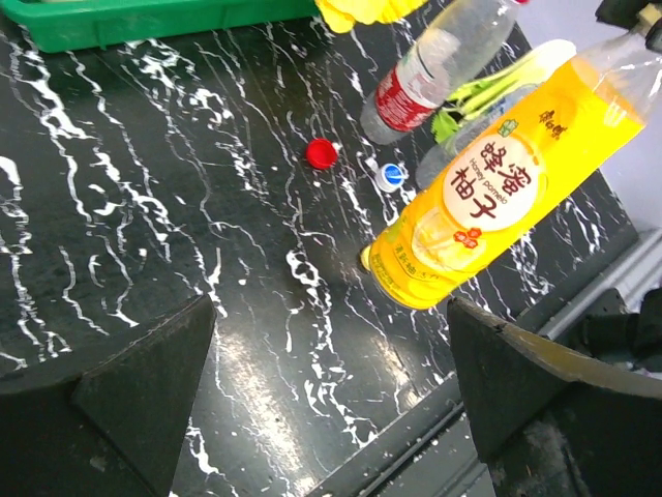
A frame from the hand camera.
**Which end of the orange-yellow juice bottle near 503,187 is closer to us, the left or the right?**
The right end

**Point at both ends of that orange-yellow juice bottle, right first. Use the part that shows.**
659,40 and 389,295

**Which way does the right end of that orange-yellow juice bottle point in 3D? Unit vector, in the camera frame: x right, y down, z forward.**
[0.50, -0.62, -0.60]

